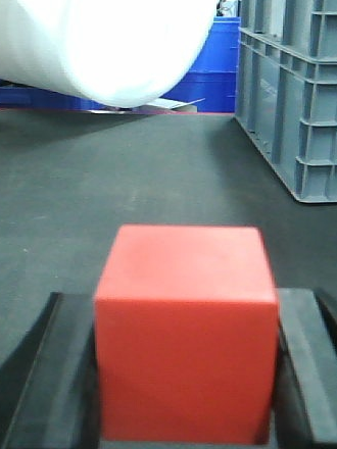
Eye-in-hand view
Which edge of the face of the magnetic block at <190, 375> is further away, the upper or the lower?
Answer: The lower edge
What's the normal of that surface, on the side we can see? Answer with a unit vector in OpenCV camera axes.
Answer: x=-0.01, y=0.49, z=-0.87
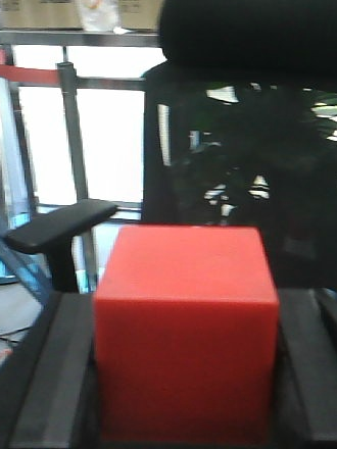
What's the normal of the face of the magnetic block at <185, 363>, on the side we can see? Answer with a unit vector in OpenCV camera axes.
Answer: x=-0.02, y=0.39, z=-0.92
